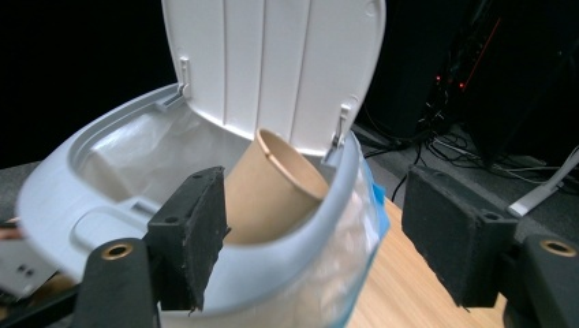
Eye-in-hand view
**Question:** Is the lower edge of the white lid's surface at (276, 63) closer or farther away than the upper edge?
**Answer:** farther away

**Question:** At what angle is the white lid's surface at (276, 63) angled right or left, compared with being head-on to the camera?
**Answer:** left by 28 deg

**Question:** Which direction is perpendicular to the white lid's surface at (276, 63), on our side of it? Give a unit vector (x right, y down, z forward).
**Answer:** [-0.42, 0.50, -0.76]

